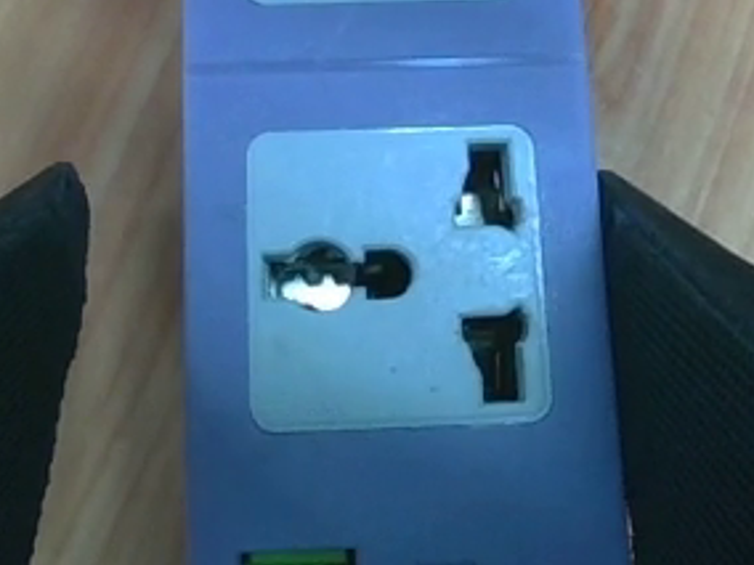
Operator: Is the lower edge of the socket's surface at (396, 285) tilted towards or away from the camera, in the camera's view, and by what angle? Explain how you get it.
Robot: Normal (right, down, forward): (0.07, -0.06, -1.00)
Result: 3° towards the camera
